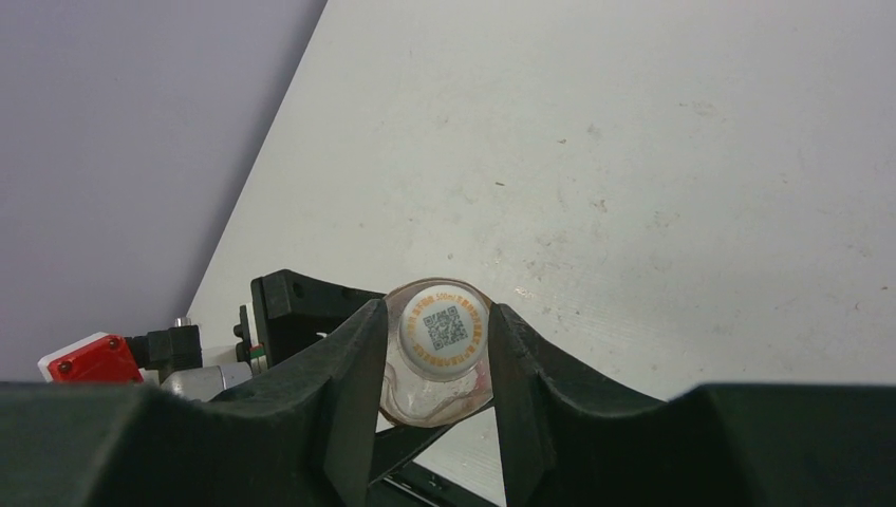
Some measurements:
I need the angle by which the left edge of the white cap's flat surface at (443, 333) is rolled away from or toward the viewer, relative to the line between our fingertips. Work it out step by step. Normal (right, down, forward): x=0.08, y=-0.06, z=-0.99
Line between the fingertips: x=1.00, y=0.00, z=0.01
Result: toward by 4°
